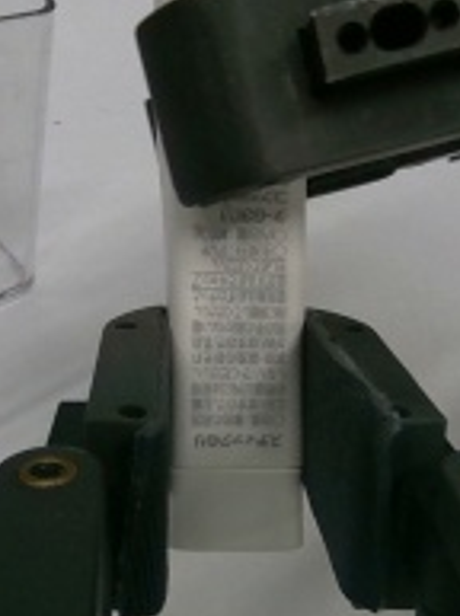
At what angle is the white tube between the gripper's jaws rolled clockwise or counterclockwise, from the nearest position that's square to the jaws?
counterclockwise by 2 degrees
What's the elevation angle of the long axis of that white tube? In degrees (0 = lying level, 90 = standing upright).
44 degrees
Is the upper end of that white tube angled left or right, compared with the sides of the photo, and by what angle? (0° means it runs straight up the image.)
left by 2 degrees
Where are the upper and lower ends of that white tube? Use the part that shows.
(230,159) and (243,551)
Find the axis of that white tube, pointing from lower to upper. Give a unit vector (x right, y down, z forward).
x=-0.04, y=-1.00, z=-0.03
